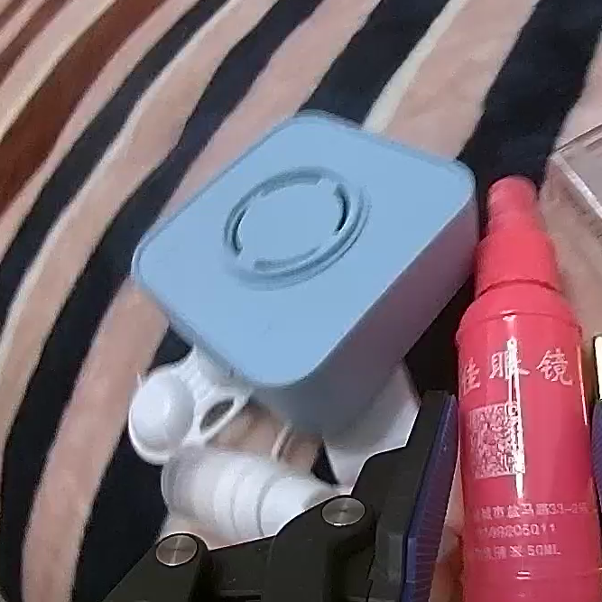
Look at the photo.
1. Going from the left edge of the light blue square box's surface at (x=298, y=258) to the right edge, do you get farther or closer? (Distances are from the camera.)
closer
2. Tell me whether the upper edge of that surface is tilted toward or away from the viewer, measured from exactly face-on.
away
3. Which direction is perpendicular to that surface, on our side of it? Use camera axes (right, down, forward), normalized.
[-0.36, -0.52, -0.77]
